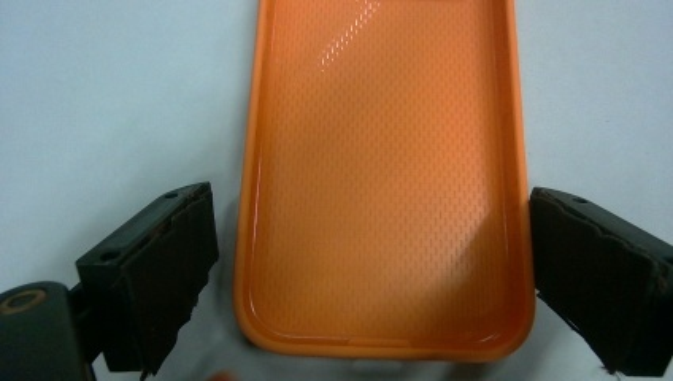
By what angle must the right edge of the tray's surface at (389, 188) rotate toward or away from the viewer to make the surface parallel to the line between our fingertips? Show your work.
Normal (right, down, forward): x=-0.02, y=-0.22, z=-0.98
Line between the fingertips: x=1.00, y=0.00, z=0.00
Result: turn it away from the viewer by 1°

